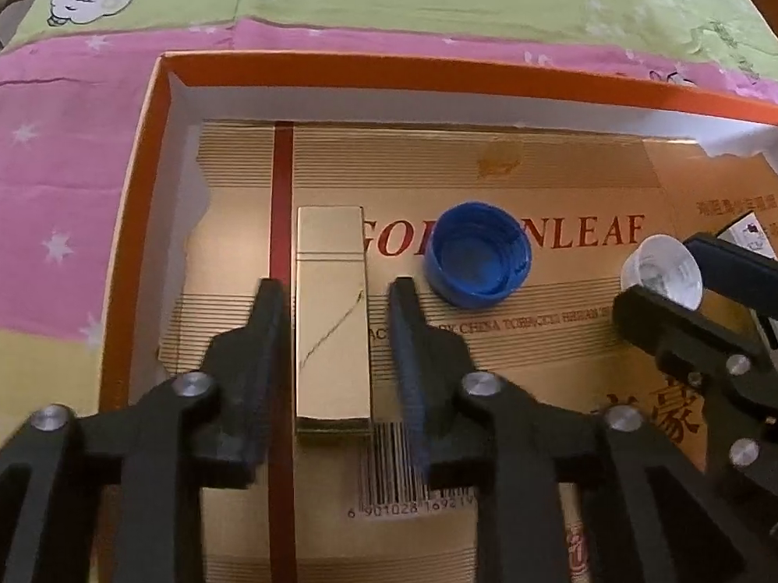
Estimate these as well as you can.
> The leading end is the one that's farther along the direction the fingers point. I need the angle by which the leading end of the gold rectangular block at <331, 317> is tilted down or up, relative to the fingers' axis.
Up by 37°.
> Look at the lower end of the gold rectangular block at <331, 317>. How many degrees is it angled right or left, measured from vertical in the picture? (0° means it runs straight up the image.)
Right by 1°.
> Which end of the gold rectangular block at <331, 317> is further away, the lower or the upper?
The upper end.
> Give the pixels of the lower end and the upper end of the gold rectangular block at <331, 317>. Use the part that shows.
<334, 428> and <329, 205>
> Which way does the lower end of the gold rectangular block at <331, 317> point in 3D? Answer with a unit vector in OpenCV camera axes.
(0.08, 0.92, -0.38)
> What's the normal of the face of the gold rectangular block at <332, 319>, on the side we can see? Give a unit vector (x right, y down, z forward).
(0.17, -0.39, -0.91)
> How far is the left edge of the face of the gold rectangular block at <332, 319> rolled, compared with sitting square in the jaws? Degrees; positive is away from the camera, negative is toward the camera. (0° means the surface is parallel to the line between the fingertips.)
-4
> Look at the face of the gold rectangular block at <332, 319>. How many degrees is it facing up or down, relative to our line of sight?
Up by 19°.
